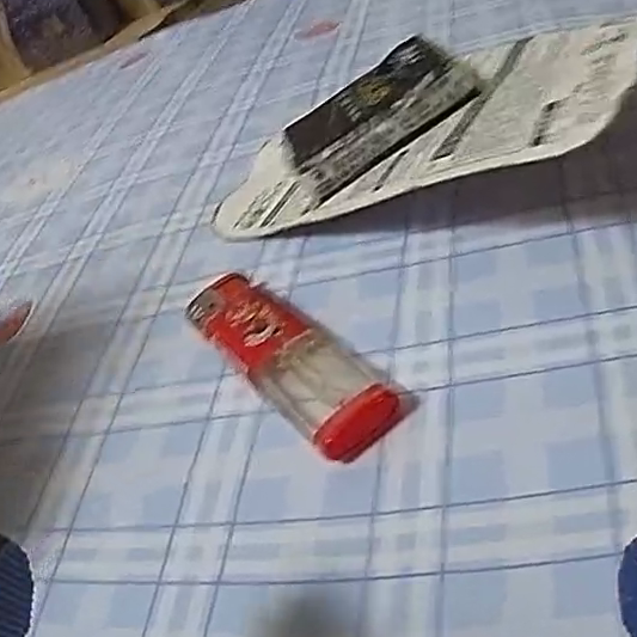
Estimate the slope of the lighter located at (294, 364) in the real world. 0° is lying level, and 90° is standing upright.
3 deg
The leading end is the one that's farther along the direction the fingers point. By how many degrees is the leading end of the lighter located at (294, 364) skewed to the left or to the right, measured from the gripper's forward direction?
left by 33 deg
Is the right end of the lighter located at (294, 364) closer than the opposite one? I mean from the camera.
yes
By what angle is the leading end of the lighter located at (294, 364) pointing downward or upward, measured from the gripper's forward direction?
up by 17 deg
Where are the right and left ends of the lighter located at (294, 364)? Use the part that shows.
(379, 448) and (208, 279)
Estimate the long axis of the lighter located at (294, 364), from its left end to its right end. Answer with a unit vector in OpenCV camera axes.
[0.51, 0.44, -0.74]
